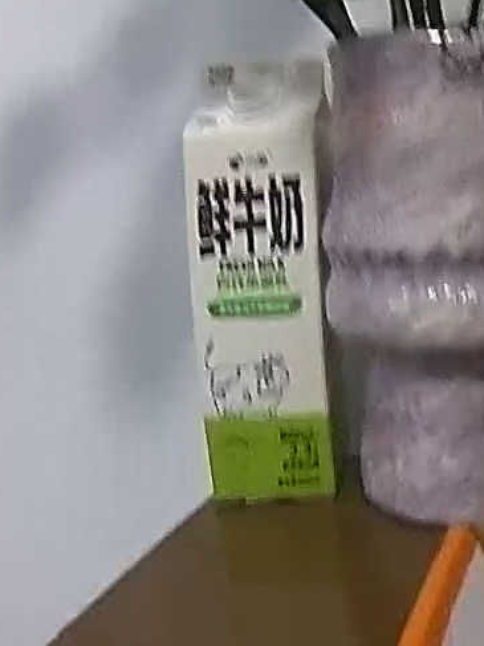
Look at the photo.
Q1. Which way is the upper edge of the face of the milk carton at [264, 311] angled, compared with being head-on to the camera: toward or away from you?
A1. toward

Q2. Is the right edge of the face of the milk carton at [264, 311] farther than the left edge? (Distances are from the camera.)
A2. nope

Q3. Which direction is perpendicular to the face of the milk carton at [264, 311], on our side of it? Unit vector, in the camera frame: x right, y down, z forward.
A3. (-0.25, 0.20, -0.95)

